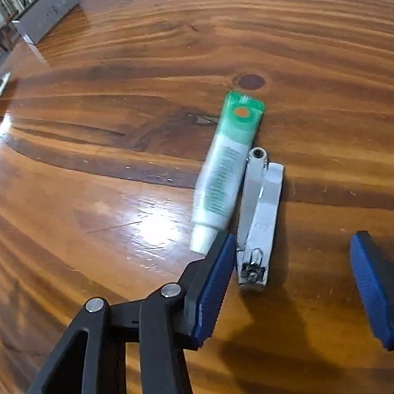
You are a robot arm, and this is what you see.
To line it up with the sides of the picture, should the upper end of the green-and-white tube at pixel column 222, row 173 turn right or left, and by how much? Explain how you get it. Ends: upper column 248, row 95; lower column 200, row 253
Result: turn it 17° left
